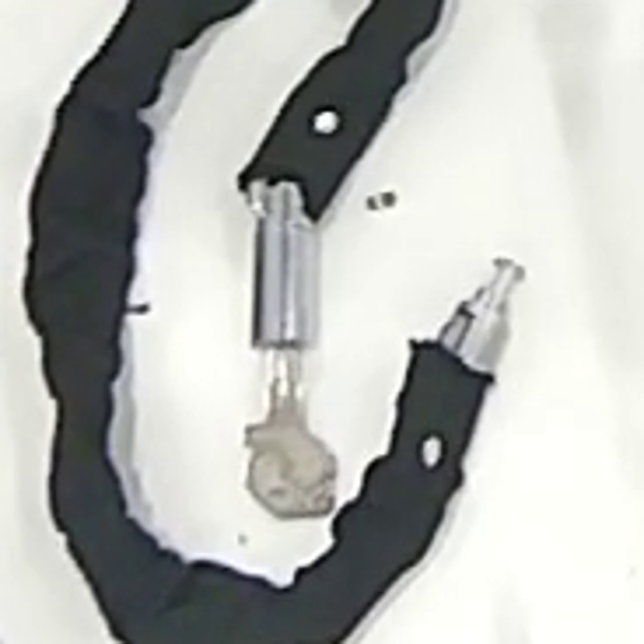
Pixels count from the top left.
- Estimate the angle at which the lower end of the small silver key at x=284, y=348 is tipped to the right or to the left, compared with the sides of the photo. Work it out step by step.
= Ends: lower x=286, y=521; upper x=282, y=183
Result: Right by 1°
